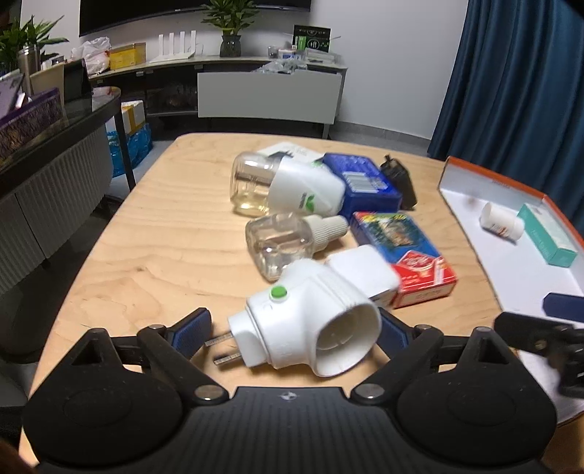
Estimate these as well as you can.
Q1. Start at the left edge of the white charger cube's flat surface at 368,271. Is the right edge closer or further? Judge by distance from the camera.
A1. Further

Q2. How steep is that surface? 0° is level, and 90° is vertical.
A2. 0°

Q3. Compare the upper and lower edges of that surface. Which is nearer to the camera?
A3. Lower

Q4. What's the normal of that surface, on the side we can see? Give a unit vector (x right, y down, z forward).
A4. x=0.09, y=-0.75, z=-0.65

